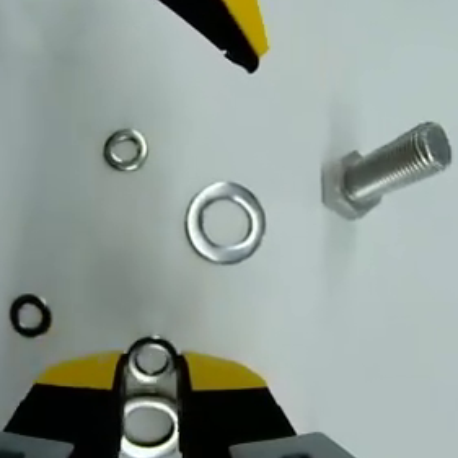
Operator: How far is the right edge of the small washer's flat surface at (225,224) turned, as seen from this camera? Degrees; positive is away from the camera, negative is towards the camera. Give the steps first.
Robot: Normal (right, down, forward): x=0.27, y=-0.13, z=-0.96
Result: 15
